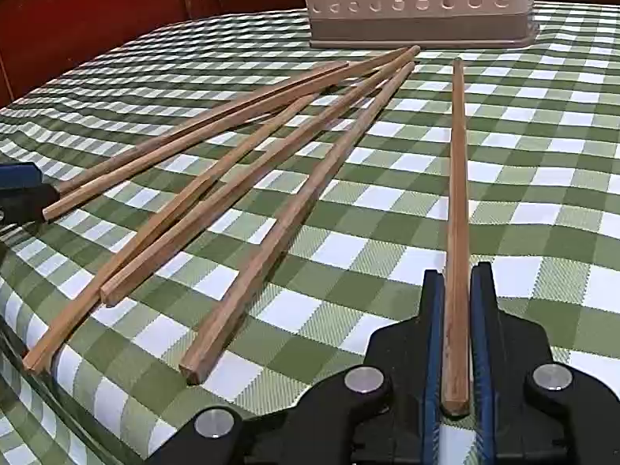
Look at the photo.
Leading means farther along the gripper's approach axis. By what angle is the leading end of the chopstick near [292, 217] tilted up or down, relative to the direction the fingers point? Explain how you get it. Ends: upper [411, 60]; lower [185, 380]
Axis, lower to upper (right, down, forward): (0.39, -0.60, 0.70)
Fingers: (0.28, -0.39, 0.88)
Result: 15° up
